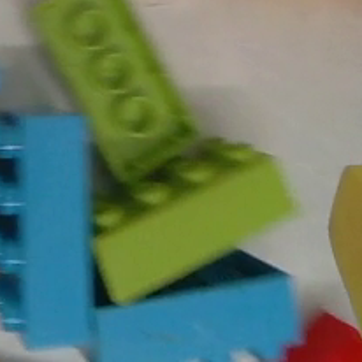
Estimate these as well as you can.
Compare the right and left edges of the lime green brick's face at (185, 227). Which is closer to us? left
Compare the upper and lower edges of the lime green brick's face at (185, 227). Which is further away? lower
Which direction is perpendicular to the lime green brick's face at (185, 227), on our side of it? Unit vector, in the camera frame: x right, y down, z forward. (0.41, 0.14, -0.90)
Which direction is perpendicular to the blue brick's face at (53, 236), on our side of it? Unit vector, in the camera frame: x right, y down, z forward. (0.44, 0.15, -0.89)
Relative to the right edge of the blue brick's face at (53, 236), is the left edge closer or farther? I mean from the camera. closer
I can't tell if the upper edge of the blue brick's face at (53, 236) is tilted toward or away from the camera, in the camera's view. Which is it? toward
